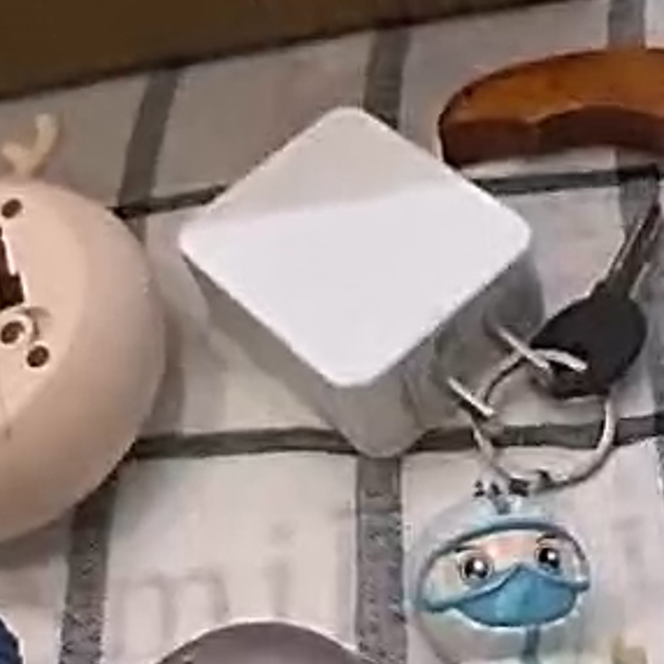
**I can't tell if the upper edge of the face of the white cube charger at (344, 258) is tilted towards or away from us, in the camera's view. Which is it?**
away

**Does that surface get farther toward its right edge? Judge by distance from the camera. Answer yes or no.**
no

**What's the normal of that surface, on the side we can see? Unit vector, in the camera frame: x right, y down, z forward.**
x=-0.25, y=-0.59, z=-0.77

